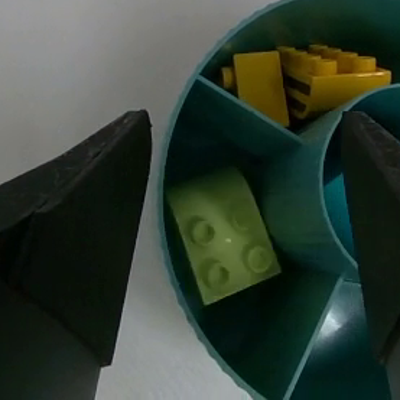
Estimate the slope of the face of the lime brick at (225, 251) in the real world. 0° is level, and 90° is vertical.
6 degrees
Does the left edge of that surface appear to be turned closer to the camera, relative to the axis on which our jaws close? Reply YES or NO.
YES
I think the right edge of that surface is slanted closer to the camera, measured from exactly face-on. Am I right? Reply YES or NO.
NO
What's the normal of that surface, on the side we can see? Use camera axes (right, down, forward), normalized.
x=0.20, y=-0.15, z=-0.97
